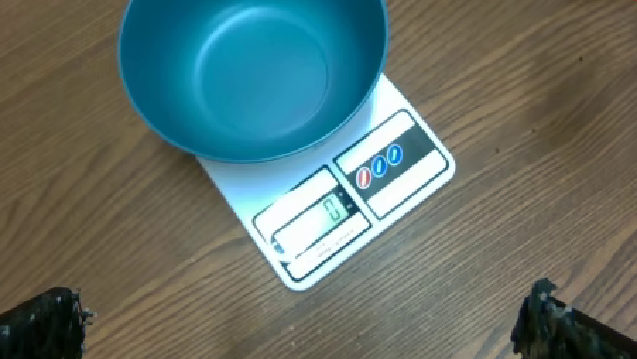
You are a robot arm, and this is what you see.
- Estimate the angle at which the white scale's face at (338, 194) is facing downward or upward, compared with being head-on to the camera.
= Upward by 7 deg
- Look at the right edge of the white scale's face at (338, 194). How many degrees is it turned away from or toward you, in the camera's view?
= Away from me by 4 deg
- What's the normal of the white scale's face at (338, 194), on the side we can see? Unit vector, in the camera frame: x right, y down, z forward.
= x=0.02, y=-0.14, z=-0.99
